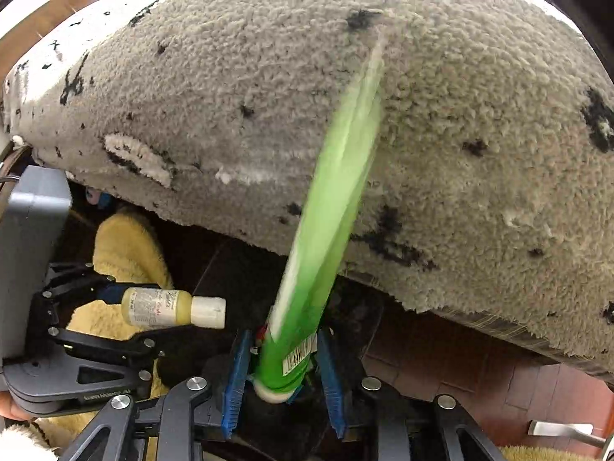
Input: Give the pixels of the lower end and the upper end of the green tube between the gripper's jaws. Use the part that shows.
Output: x=262, y=400 and x=379, y=38
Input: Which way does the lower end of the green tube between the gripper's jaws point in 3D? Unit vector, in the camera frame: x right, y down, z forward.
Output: [-0.30, 0.94, 0.19]
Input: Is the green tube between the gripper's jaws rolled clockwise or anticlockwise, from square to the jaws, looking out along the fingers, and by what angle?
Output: 15° clockwise
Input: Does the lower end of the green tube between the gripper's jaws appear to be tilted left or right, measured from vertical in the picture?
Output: Left
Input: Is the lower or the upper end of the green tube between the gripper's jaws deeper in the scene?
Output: Lower
